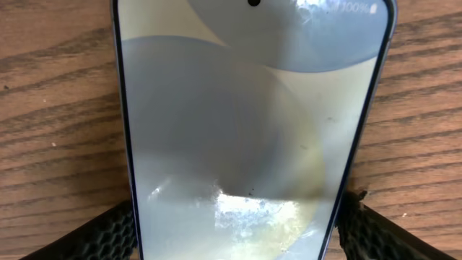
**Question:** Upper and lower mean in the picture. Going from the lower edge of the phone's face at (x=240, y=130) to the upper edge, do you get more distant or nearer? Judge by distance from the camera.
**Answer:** Nearer.

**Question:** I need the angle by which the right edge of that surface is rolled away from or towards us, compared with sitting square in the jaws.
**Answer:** Towards by 1°.

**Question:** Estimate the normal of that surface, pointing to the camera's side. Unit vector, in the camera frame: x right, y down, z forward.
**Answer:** x=-0.02, y=0.37, z=-0.93

